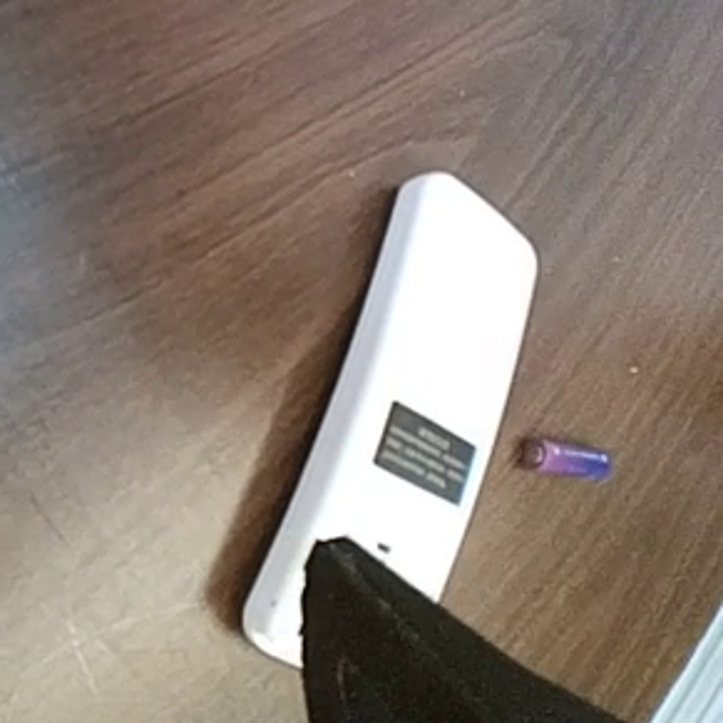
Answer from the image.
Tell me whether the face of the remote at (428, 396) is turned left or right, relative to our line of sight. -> right
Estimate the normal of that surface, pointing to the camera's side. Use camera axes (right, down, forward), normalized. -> x=0.68, y=-0.01, z=-0.74
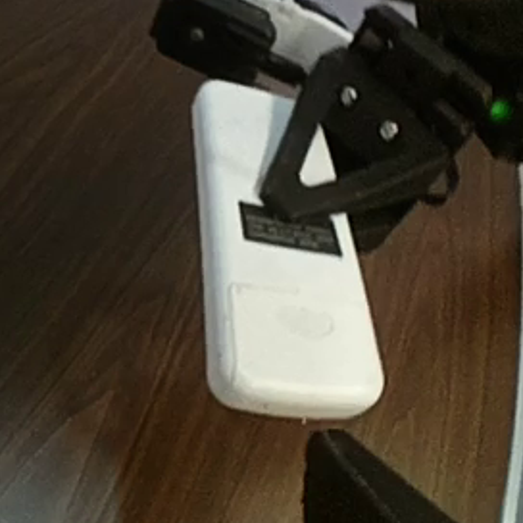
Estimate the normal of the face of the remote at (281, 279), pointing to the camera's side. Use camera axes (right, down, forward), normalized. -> x=0.38, y=-0.57, z=-0.73
